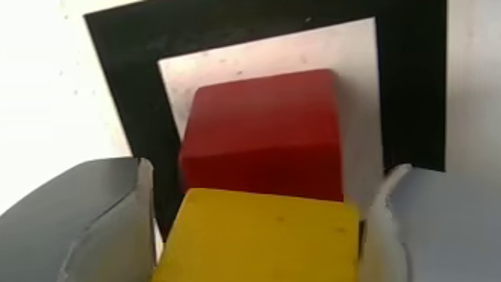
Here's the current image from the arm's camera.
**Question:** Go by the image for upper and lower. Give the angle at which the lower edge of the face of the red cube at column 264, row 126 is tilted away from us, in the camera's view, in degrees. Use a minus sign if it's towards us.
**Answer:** -58

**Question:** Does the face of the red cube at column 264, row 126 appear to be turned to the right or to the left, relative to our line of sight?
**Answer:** to the left

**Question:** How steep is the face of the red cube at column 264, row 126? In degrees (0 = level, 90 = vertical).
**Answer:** 89°

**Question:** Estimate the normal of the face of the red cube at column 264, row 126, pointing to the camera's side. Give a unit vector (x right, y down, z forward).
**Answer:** [-0.13, -0.83, -0.54]

